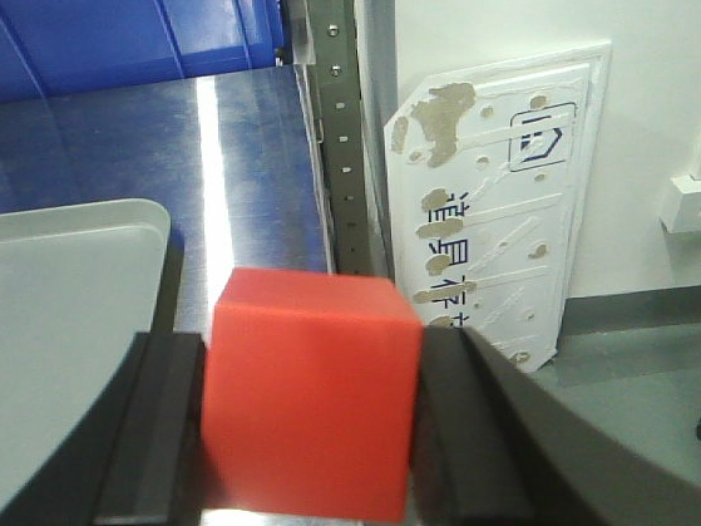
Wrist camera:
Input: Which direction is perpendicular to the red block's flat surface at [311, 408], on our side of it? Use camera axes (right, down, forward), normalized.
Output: [0.10, 0.20, -0.97]
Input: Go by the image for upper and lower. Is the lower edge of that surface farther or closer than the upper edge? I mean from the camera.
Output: farther
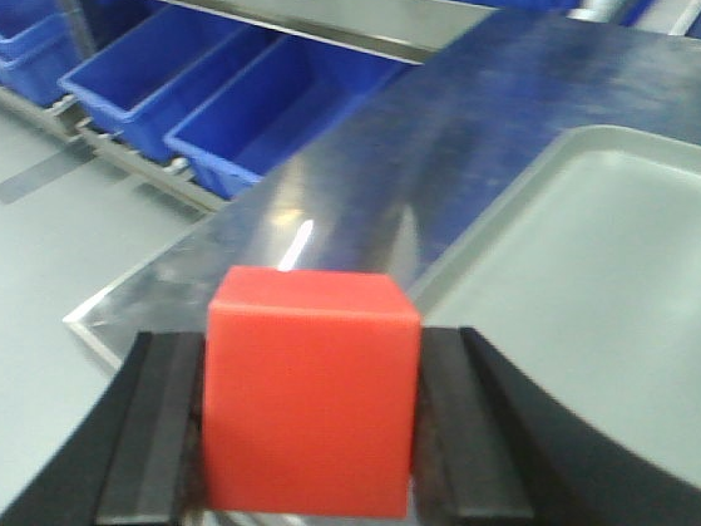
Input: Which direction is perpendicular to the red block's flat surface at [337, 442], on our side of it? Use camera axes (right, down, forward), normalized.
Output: [0.13, 0.36, -0.92]
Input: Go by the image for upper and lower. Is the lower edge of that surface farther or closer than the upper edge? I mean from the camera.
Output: farther
